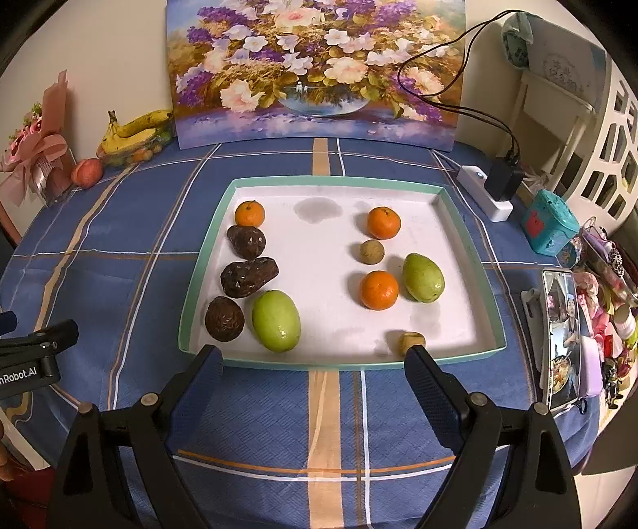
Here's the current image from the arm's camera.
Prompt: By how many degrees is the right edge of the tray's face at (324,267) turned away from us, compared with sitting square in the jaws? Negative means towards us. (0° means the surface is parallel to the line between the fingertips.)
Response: 0

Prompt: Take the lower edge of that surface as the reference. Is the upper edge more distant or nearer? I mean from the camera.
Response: more distant

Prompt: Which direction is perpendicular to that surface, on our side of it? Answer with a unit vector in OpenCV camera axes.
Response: (0.02, -0.59, -0.80)

